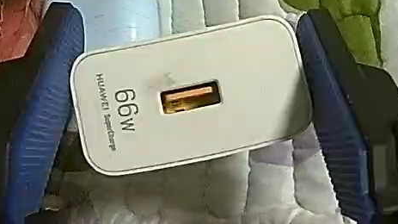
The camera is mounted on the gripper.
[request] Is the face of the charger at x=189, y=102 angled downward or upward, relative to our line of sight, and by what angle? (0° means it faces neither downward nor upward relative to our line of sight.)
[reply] 2 deg up.
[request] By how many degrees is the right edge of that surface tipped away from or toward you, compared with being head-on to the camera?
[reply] 2 deg toward.
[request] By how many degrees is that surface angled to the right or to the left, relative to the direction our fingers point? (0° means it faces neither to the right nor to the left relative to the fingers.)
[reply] 2 deg left.
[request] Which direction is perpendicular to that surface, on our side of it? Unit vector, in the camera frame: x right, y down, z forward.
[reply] [-0.01, -0.02, -1.00]
